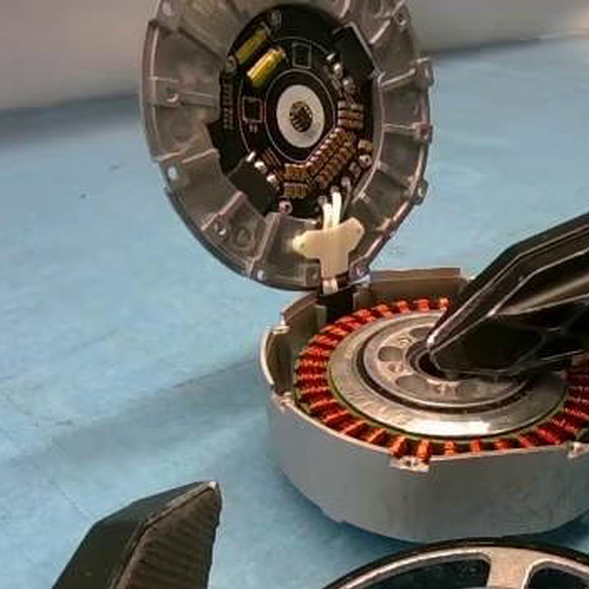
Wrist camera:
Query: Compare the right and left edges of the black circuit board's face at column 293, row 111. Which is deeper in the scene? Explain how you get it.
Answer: Normal (right, down, forward): [0.58, 0.12, -0.80]
Result: right
